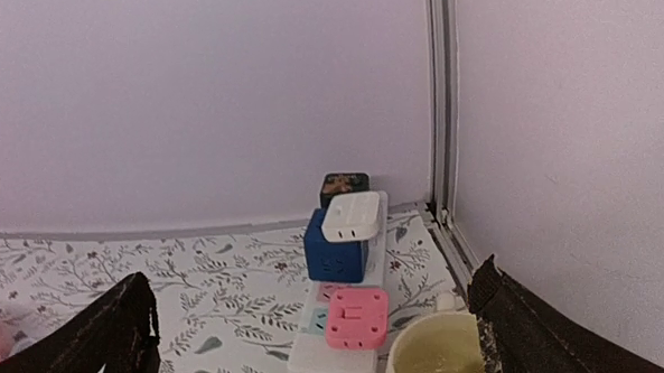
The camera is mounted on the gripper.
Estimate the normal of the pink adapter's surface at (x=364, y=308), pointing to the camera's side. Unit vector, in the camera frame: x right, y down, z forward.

[-0.15, -0.83, -0.54]

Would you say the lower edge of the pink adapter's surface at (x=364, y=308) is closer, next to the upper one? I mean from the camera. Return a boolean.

True

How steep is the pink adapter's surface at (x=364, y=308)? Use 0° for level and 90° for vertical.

4 degrees.

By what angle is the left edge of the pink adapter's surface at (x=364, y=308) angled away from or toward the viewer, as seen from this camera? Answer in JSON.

{"direction": "away", "degrees": 7}

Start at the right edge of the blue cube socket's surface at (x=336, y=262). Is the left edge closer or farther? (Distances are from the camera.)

Farther.

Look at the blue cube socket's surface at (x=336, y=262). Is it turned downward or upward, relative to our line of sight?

Down.

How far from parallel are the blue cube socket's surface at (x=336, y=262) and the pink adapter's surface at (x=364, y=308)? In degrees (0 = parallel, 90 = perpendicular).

86 degrees.

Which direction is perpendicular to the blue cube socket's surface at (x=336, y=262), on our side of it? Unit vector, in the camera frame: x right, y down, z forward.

[-0.15, 0.50, -0.85]

